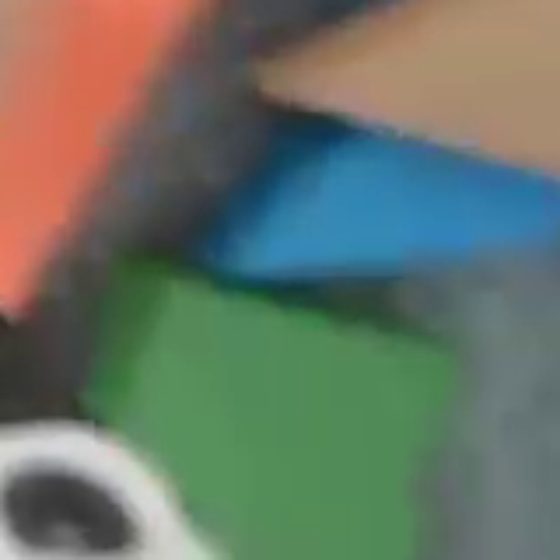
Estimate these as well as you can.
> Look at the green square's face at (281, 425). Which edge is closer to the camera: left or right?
The left edge
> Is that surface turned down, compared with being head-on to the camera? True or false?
True
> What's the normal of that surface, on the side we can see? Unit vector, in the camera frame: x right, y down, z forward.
[0.49, 0.35, -0.80]
